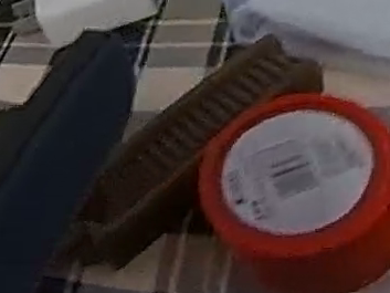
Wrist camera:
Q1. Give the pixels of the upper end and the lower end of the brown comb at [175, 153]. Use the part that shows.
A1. [279, 29] and [71, 274]

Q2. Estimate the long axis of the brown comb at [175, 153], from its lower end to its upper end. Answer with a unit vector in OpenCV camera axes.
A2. (0.61, -0.74, 0.30)

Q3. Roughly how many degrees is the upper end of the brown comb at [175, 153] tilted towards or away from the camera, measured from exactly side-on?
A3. 17° away

